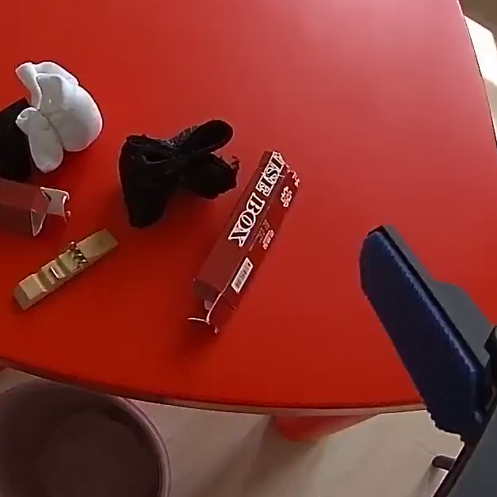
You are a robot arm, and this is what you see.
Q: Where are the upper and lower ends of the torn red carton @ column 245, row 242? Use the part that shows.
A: column 289, row 158 and column 198, row 323
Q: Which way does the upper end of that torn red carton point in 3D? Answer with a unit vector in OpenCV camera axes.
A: x=0.43, y=-0.82, z=0.38
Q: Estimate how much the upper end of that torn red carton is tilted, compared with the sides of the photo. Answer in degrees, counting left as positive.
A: -29
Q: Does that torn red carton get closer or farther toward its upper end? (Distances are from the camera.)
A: Farther.
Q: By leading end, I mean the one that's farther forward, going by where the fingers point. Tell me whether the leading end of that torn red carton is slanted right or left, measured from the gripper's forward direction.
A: Right.
